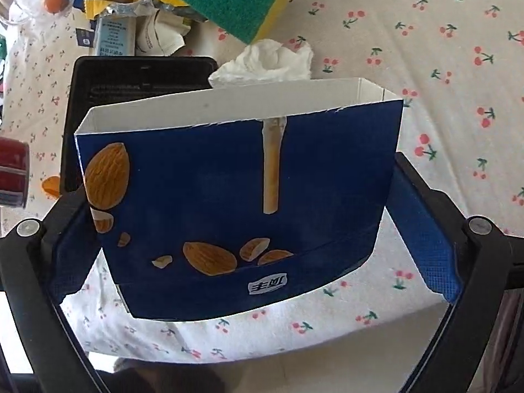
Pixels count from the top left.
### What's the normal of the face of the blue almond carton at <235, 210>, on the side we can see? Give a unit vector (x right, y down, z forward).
[0.31, 0.47, -0.83]

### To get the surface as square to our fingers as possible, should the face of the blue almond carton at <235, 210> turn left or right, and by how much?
Turn it 17° left.

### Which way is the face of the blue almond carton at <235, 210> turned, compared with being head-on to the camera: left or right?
Right.

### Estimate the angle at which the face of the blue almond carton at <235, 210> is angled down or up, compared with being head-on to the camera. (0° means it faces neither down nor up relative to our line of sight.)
32° down.

